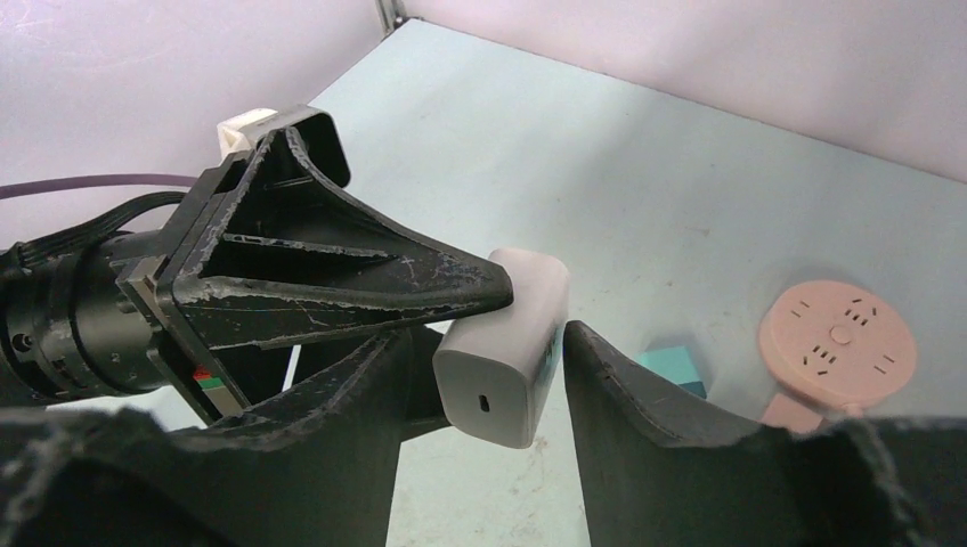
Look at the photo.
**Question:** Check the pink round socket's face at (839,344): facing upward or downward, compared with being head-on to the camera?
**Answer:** Up

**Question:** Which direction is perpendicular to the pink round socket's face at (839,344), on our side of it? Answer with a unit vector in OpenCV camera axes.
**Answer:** [-0.15, -0.53, -0.83]

